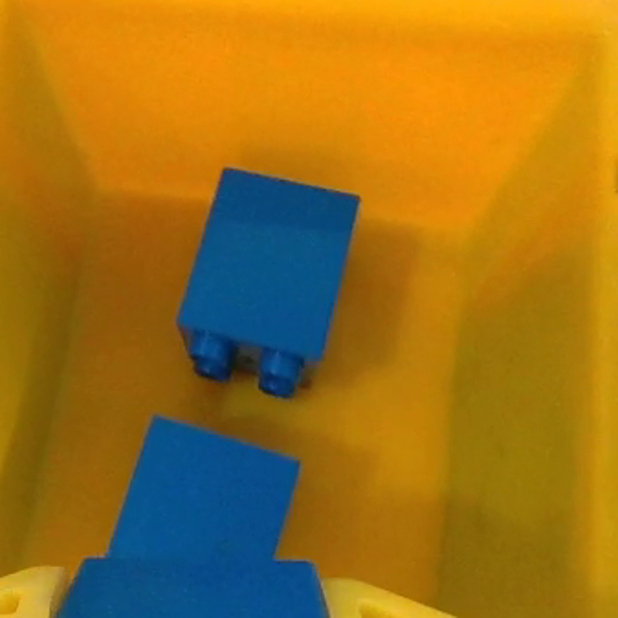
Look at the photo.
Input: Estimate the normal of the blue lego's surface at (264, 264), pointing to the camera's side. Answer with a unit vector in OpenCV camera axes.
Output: x=0.08, y=-0.29, z=-0.95
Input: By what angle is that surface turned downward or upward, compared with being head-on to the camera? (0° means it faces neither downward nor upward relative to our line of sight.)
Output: 20° upward
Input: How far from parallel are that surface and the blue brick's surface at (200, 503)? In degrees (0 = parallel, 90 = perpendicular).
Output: 3°
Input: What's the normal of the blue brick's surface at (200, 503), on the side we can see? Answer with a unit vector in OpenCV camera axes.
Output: x=0.11, y=-0.33, z=-0.94
